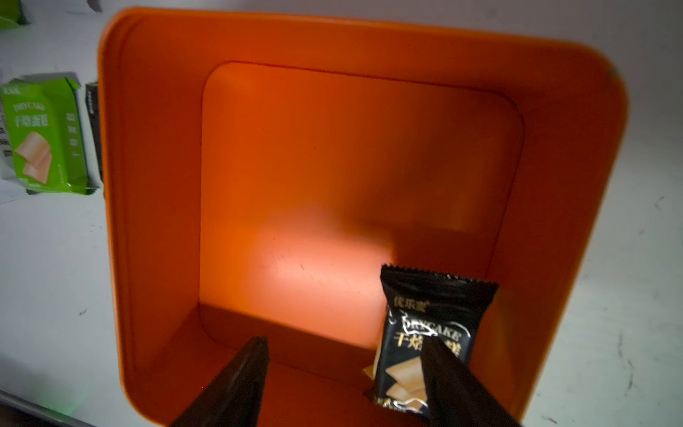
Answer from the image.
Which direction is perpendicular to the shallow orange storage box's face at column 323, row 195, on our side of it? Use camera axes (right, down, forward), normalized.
x=-0.18, y=0.20, z=-0.96
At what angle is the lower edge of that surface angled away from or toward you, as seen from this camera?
8 degrees away from me
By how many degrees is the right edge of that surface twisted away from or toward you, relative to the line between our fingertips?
10 degrees toward me
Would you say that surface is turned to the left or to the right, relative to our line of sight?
to the left
